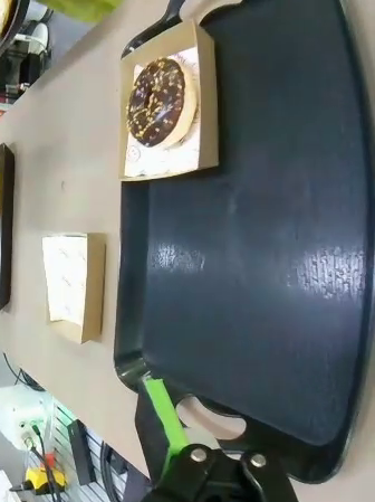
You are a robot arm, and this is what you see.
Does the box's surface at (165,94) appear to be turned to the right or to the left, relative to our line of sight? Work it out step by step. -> Normal (right, down, forward): (-0.65, -0.09, -0.76)
Result: left
